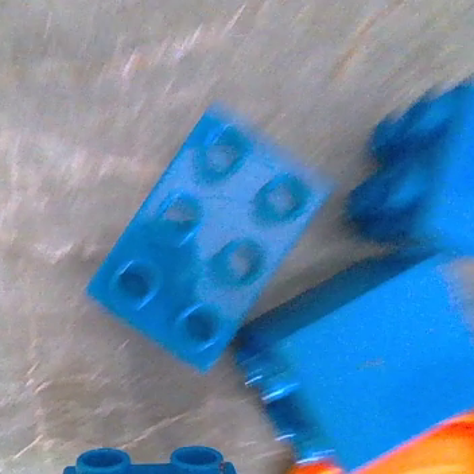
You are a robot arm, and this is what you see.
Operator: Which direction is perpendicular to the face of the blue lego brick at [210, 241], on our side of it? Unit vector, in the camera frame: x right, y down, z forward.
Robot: [0.23, -0.09, -0.97]
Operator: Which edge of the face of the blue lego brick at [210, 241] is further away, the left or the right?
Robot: the right edge
